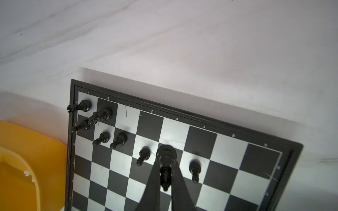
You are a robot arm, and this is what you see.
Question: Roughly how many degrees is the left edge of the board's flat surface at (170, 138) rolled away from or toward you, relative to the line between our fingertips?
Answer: Away from me by 14°

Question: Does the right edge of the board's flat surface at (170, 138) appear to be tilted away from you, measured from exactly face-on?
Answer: No

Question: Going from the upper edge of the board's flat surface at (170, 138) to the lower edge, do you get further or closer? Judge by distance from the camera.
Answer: Further

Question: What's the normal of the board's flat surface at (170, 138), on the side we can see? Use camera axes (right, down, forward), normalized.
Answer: x=-0.19, y=0.19, z=-0.96

